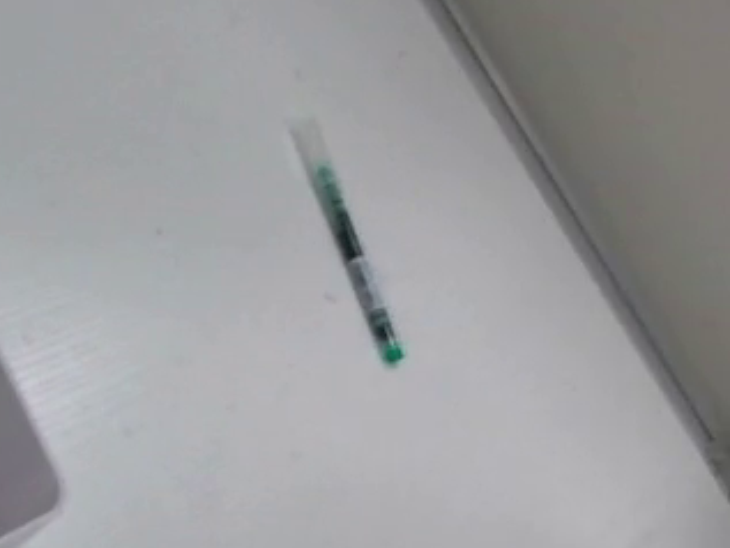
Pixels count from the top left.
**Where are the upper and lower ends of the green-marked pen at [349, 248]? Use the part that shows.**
[300, 122] and [395, 364]

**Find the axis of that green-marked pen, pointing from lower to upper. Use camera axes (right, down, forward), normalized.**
(-0.33, -0.87, 0.38)

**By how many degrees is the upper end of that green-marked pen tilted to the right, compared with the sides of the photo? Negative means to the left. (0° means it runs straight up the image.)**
-21

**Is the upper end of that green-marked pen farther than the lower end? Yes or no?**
yes

